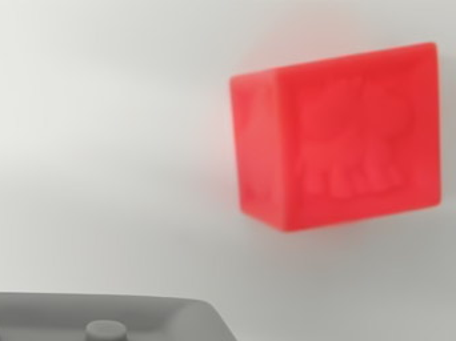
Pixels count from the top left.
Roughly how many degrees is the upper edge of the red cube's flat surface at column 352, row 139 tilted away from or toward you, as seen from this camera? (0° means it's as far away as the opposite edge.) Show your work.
Normal (right, down, forward): x=0.25, y=0.04, z=-0.97
Result: toward by 1 deg

